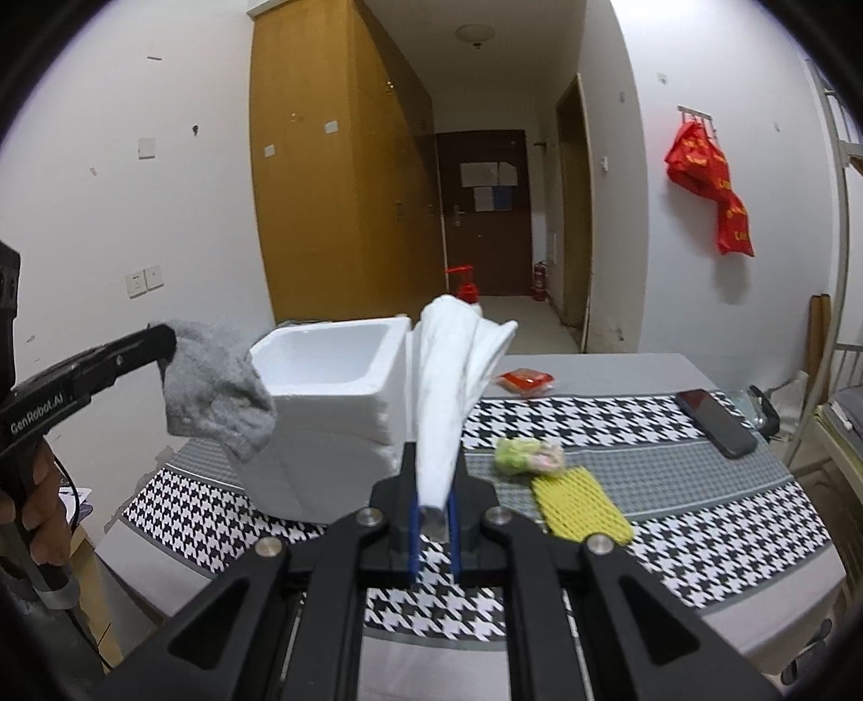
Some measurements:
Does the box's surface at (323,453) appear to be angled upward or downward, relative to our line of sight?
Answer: Downward
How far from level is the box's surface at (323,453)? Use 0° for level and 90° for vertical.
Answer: 90°
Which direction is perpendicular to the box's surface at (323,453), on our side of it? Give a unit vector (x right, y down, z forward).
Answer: (-0.04, 0.40, -0.92)
